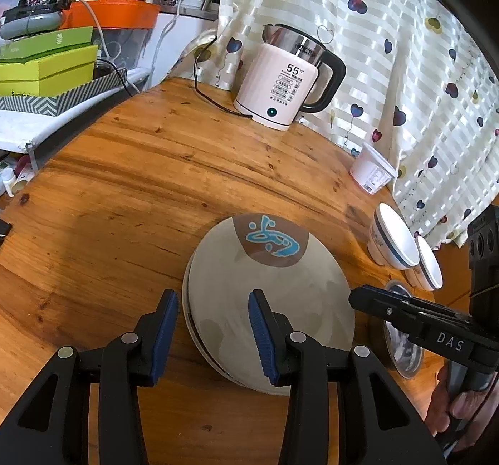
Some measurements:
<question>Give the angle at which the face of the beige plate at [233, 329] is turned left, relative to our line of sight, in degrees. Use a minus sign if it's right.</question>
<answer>-25</answer>
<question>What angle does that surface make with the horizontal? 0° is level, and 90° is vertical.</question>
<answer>2 deg.</answer>
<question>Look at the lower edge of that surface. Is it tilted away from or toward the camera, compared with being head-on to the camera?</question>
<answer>Toward the camera.</answer>
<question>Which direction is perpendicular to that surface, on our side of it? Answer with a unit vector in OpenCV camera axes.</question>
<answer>(0.45, -0.59, -0.67)</answer>
